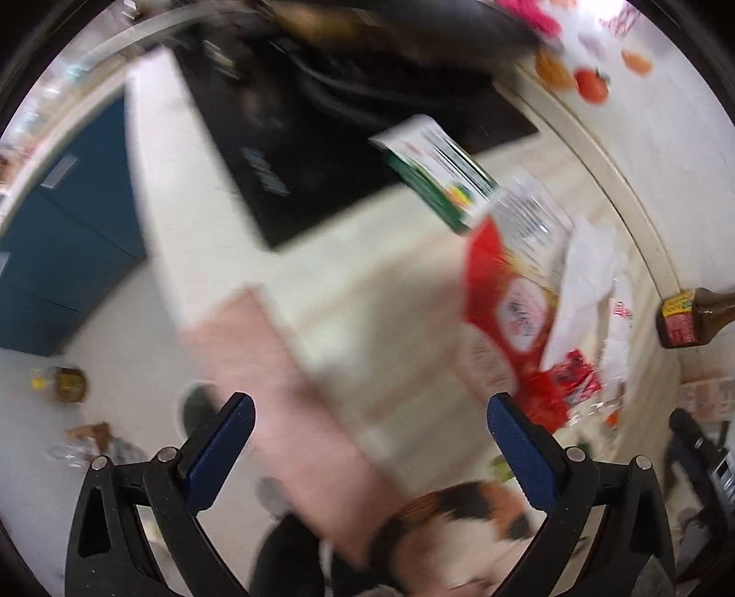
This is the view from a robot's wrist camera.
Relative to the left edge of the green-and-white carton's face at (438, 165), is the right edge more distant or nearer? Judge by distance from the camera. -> More distant.
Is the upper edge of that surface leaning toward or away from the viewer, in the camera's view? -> Away from the viewer.
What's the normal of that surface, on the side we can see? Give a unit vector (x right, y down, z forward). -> (0.17, -0.17, -0.97)
